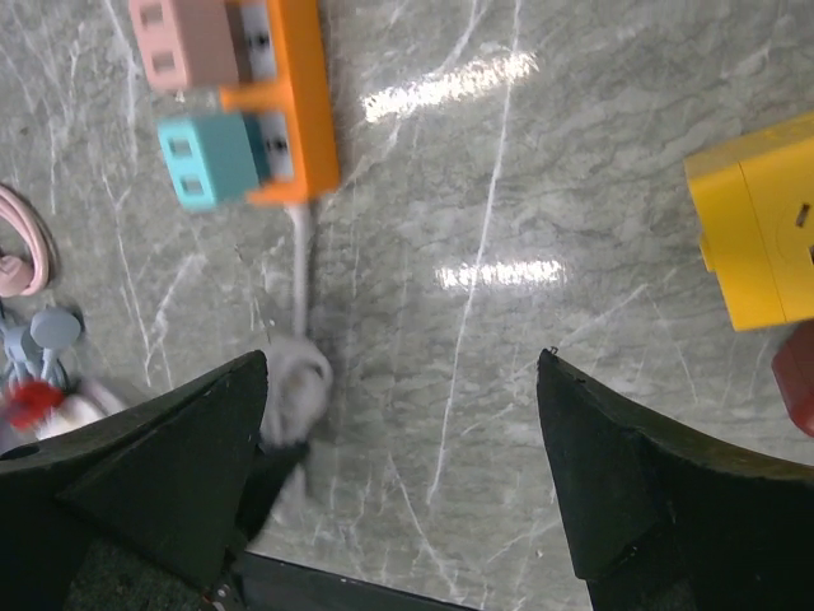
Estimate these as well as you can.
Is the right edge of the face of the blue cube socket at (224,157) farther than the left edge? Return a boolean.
true
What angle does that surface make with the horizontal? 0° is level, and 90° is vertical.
86 deg
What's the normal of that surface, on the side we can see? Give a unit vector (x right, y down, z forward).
[0.87, 0.13, -0.48]
